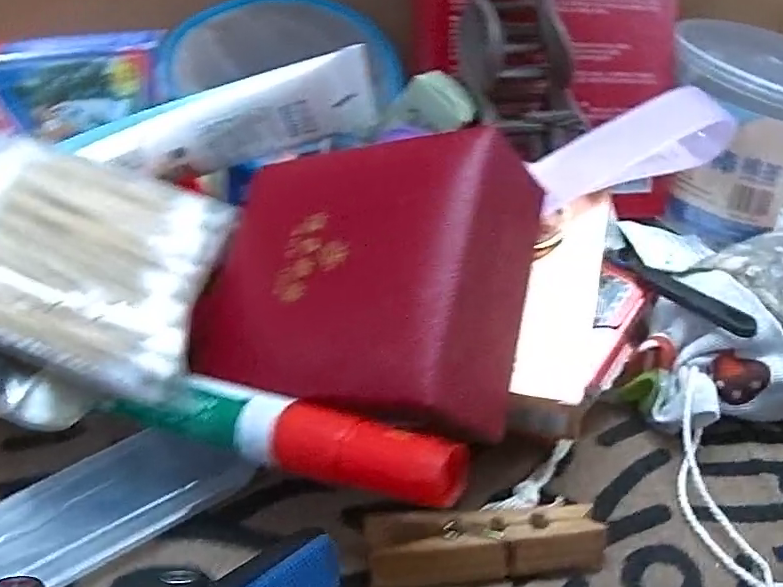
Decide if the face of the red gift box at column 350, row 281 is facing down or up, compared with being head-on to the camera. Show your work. Normal (right, down, forward): (-0.55, -0.41, -0.73)
Result: up
